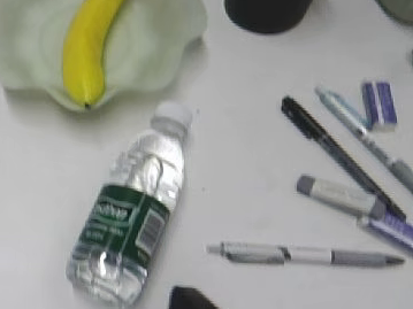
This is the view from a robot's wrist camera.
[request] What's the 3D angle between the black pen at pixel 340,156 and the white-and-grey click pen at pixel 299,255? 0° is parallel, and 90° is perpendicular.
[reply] 51 deg
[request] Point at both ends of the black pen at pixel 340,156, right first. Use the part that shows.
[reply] 404,218 and 282,100
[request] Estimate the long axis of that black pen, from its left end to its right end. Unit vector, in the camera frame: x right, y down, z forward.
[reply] x=0.64, y=0.73, z=-0.21
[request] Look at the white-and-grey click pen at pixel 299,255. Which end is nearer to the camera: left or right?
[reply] left
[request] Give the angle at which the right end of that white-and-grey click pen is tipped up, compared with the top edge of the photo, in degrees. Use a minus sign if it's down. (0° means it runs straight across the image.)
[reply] -3
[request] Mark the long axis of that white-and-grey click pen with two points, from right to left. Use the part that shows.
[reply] 404,261 and 207,250
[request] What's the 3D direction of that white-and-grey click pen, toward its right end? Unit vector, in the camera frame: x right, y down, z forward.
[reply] x=0.99, y=0.04, z=0.14
